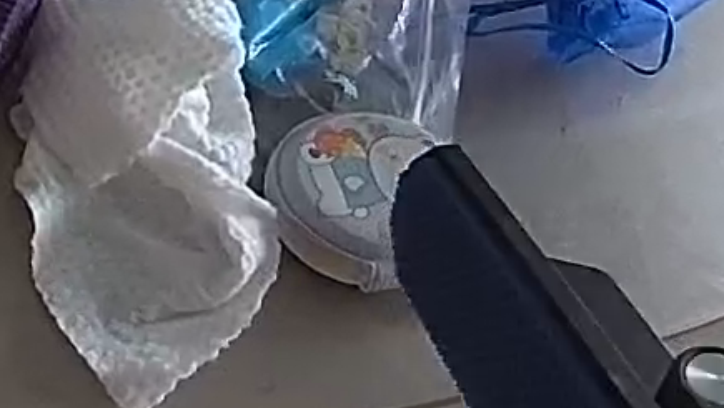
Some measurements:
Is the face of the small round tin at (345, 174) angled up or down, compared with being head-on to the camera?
Up
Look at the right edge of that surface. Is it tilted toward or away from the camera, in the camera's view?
Away from the camera
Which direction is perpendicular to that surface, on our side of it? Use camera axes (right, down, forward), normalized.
[0.23, -0.67, -0.70]
